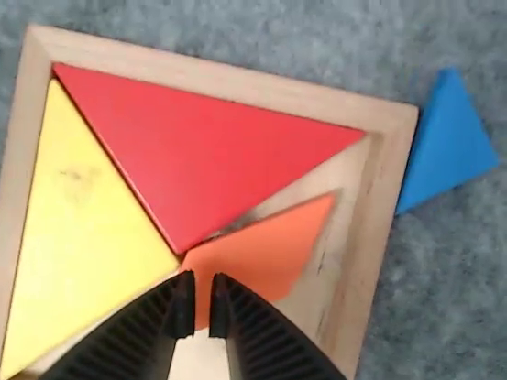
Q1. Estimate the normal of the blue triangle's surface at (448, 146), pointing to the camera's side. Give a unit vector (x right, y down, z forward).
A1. (0.06, 0.02, -1.00)

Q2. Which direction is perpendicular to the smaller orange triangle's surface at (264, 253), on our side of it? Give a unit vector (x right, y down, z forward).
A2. (0.12, 0.06, -0.99)

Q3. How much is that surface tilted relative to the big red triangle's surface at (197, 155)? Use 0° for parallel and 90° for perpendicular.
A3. 4°.

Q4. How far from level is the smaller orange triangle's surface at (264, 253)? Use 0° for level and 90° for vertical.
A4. 3°.

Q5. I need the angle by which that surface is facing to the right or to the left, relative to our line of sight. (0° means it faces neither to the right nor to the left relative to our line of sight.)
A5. 8° to the right.

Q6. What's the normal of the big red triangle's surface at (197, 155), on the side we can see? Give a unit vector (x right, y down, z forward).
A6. (0.08, -0.01, -1.00)

